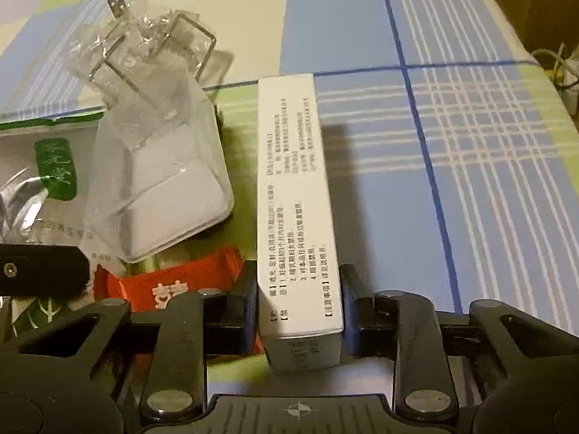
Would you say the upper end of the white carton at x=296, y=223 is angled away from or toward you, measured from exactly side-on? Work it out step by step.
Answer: Ends: upper x=287, y=76; lower x=306, y=369
Axis, lower to upper (right, down, forward): x=-0.04, y=-0.82, z=0.57
Result: away
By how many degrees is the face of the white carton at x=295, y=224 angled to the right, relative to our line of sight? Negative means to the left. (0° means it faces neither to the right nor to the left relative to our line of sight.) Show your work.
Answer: Normal (right, down, forward): x=-0.10, y=-0.56, z=-0.82
Result: -6
